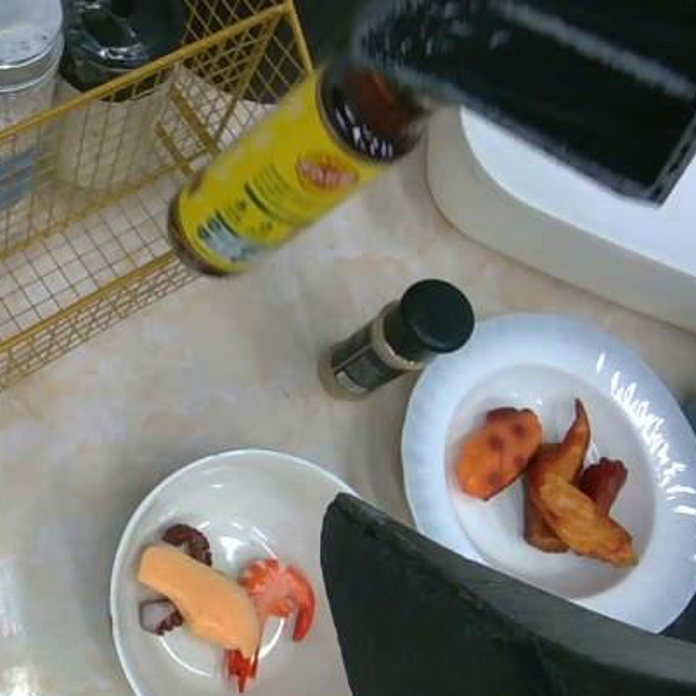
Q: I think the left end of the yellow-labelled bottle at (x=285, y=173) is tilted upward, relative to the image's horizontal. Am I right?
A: No
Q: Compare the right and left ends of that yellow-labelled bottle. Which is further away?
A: Left
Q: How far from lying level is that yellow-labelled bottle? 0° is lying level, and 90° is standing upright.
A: 76°
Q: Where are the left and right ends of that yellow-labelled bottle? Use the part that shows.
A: (x=179, y=256) and (x=404, y=78)
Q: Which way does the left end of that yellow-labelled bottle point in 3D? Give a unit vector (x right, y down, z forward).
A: [-0.66, 0.28, 0.70]
